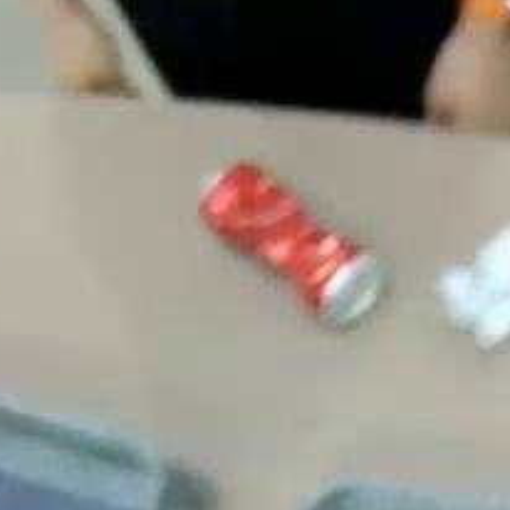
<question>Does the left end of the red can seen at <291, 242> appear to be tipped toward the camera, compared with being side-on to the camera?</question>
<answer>no</answer>
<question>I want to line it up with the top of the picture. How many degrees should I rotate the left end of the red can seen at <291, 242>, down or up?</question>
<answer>turn it down by 40 deg</answer>
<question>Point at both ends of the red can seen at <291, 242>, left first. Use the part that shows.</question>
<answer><212, 177> and <370, 308></answer>
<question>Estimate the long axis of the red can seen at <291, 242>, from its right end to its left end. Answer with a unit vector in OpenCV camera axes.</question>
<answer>[-0.63, -0.55, 0.55]</answer>
